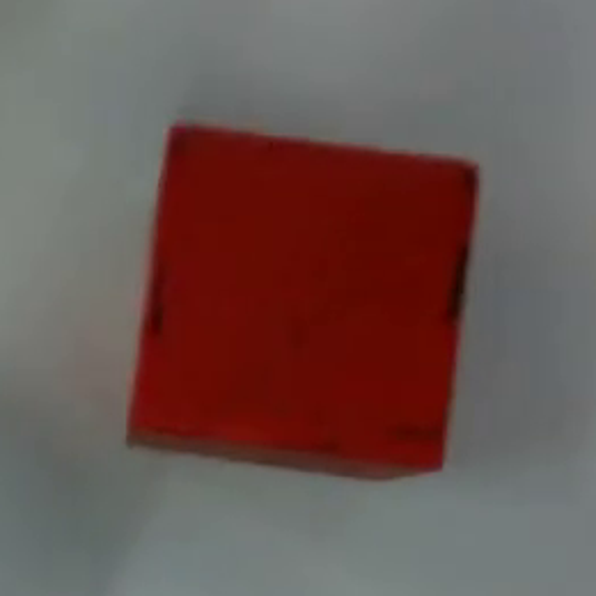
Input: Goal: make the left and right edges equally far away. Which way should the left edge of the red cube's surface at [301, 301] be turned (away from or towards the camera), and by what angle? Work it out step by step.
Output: Normal (right, down, forward): x=0.12, y=-0.19, z=-0.98
Result: turn it away from the camera by 7 deg
